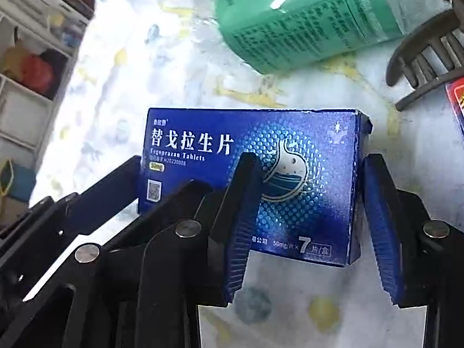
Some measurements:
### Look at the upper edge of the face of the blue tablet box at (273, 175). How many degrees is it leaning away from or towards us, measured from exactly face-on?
away by 3°

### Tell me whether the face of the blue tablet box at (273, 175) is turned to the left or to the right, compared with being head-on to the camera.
left

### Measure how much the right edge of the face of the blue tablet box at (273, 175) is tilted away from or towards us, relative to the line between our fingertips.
towards by 23°

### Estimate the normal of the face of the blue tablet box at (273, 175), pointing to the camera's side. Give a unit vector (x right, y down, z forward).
[-0.58, -0.05, -0.81]

